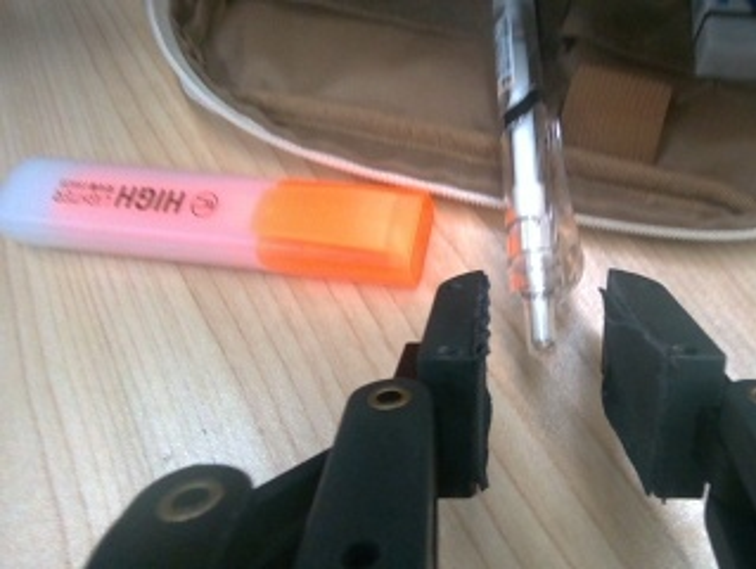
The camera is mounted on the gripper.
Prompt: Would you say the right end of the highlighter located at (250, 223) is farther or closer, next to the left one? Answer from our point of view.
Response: closer

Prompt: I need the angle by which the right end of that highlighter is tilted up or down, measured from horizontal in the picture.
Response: down by 5°

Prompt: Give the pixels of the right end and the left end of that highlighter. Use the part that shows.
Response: (430, 240) and (0, 200)

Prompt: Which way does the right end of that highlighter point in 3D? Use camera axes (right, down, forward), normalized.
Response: [0.93, 0.10, -0.36]

